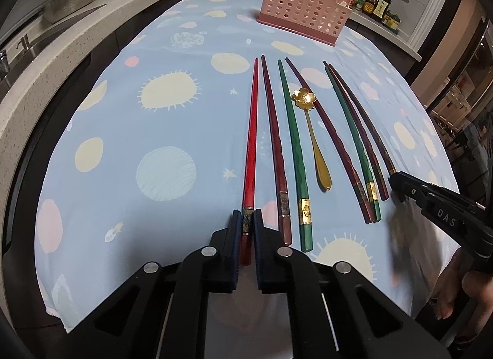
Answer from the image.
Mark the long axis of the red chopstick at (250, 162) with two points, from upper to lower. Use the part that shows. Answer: (256, 58) and (244, 265)
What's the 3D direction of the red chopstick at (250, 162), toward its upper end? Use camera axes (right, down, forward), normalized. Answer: [0.06, -0.90, 0.43]
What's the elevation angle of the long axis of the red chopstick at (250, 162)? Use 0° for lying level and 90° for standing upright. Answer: 1 deg
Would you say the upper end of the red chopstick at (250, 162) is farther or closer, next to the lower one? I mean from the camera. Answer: farther
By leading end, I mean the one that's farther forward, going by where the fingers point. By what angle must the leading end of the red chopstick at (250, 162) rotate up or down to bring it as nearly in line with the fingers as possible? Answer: turn it down by 45 deg
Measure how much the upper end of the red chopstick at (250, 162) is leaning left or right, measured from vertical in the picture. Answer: right by 3 deg
